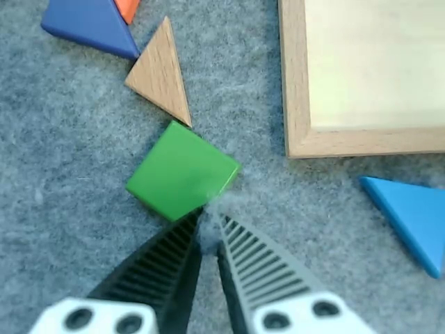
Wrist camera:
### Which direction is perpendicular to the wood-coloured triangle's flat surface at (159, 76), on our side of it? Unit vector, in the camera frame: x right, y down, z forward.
x=-0.05, y=-0.05, z=-1.00

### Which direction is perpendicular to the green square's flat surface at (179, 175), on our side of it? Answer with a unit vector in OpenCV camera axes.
x=-0.06, y=-0.10, z=-0.99

